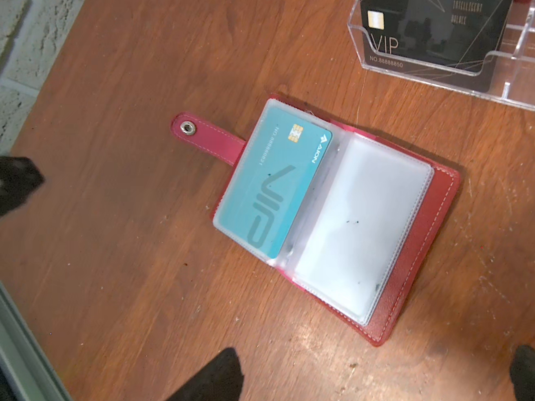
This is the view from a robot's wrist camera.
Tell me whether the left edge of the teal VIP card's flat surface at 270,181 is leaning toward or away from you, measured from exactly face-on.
away
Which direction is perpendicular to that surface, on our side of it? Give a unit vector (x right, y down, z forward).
[-0.61, -0.17, -0.78]
